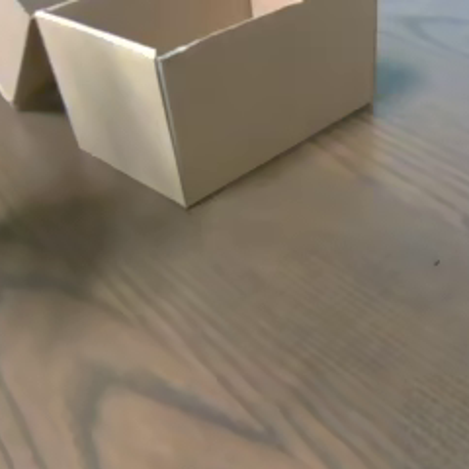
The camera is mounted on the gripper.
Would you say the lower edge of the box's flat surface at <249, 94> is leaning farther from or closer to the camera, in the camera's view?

farther

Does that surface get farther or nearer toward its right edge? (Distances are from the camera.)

farther

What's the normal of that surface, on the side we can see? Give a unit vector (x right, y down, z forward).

[0.67, 0.41, -0.62]

